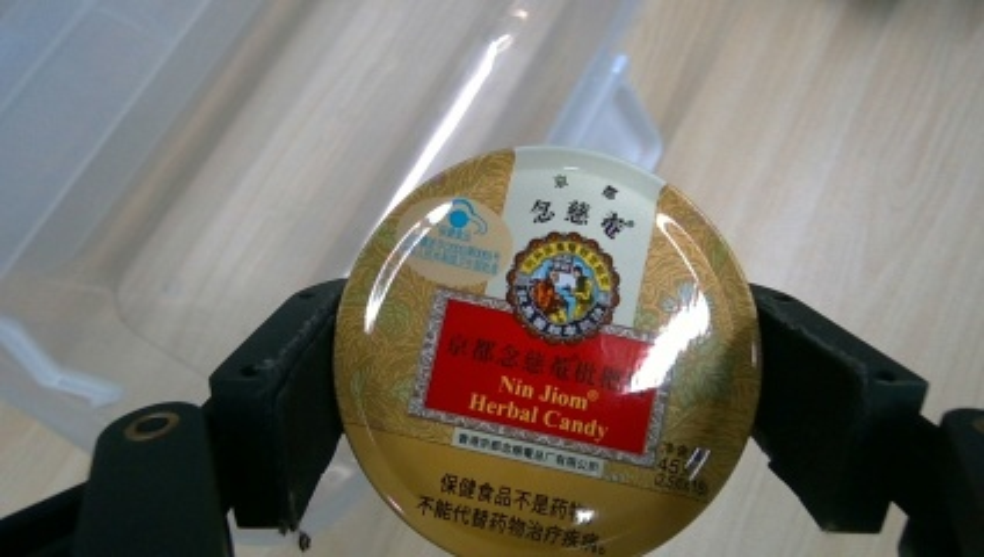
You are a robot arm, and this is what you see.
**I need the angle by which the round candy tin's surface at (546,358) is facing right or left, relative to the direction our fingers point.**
0°

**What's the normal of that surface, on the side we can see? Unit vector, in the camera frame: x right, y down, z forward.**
x=-0.01, y=-0.05, z=-1.00

